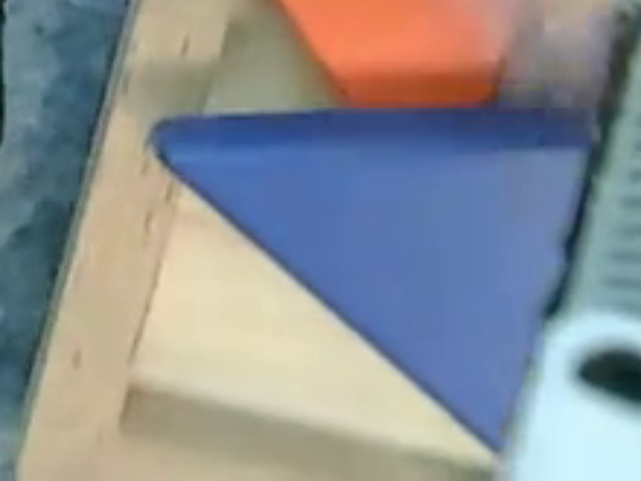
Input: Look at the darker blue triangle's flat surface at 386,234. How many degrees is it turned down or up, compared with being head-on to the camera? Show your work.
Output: Normal (right, down, forward): x=0.12, y=0.48, z=-0.87
Result: Down by 29°
